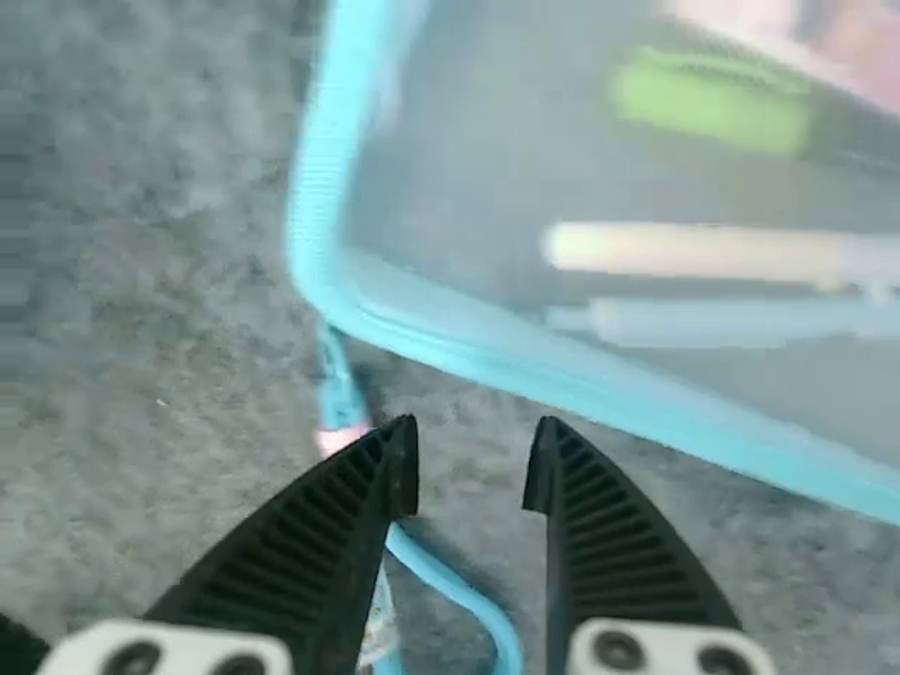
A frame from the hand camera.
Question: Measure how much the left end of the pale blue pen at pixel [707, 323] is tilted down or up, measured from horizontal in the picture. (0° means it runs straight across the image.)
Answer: Down by 1 degree.

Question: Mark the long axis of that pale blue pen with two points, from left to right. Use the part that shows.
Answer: [547, 325] and [899, 321]

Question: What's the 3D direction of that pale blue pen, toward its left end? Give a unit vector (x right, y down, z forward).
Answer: [-1.00, 0.01, 0.01]

